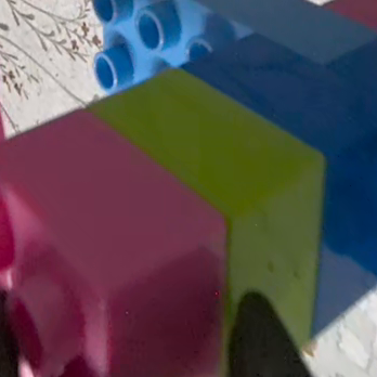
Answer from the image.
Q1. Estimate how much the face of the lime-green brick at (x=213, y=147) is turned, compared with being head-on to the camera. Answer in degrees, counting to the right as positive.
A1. 7

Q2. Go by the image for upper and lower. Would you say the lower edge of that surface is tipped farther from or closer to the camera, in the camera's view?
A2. closer

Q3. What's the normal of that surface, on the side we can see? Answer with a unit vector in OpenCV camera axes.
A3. x=0.06, y=-0.78, z=-0.62

